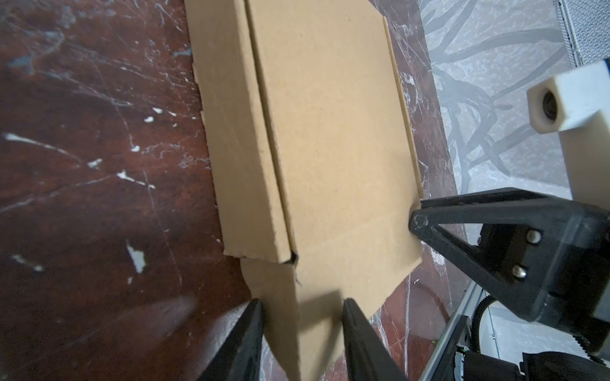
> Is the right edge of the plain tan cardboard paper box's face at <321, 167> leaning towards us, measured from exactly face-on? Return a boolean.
false
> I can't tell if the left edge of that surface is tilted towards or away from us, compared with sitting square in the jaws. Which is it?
towards us
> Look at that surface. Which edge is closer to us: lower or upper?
the lower edge
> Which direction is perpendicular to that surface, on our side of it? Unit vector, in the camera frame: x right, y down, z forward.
[0.69, -0.15, -0.71]
